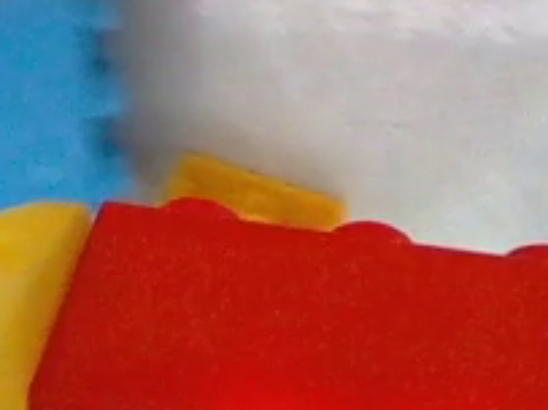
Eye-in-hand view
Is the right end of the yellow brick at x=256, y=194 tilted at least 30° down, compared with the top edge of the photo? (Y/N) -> N
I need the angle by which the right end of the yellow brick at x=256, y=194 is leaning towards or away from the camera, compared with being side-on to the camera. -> away by 1°
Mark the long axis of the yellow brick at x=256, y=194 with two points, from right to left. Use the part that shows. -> x=341, y=221 and x=172, y=167
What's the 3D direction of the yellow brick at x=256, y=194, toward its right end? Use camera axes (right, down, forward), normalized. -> x=0.95, y=0.30, z=0.03
